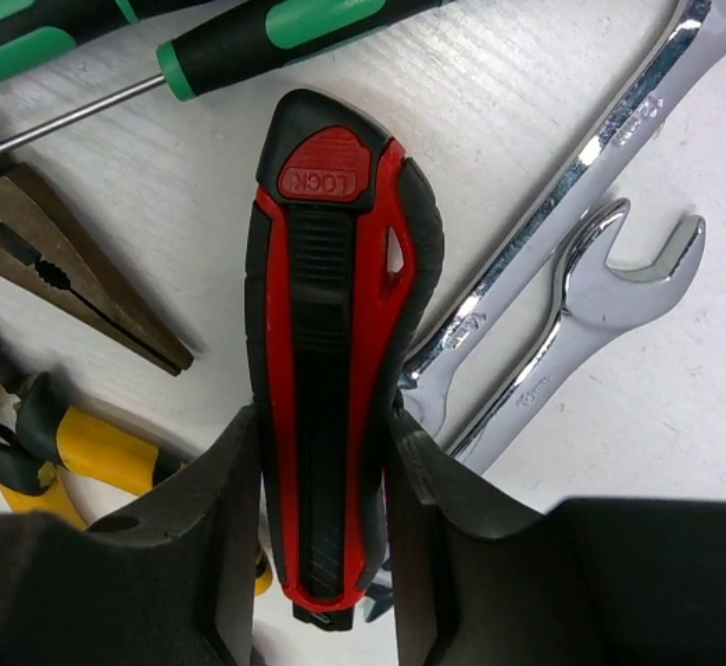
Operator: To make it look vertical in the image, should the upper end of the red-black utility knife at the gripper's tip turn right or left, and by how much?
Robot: Turn it left by 2 degrees.
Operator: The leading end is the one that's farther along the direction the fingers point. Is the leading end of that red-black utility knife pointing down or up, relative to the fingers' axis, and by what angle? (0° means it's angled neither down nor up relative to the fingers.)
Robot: Up by 70 degrees.
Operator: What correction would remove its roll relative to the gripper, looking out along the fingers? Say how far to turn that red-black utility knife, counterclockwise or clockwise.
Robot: Turn it counterclockwise by 2 degrees.
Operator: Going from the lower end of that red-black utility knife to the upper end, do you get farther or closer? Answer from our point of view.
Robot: Closer.
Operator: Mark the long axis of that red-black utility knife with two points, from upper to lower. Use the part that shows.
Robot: x=340, y=91 and x=323, y=628
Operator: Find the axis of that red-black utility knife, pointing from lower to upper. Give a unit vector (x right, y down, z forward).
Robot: (0.05, -0.89, -0.46)
